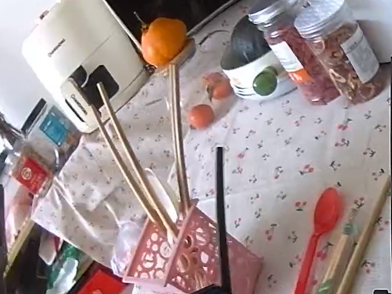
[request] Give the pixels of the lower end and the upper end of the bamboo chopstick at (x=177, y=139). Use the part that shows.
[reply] (x=187, y=216) and (x=174, y=63)
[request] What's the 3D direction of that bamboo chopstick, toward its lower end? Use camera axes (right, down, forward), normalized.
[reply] x=0.11, y=0.95, z=0.28
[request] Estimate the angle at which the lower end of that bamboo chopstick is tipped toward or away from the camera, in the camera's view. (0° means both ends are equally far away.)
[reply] away from the camera by 15 degrees
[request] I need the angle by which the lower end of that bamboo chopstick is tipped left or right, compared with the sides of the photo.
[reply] right by 5 degrees
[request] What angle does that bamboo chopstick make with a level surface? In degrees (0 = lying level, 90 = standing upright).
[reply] 51 degrees
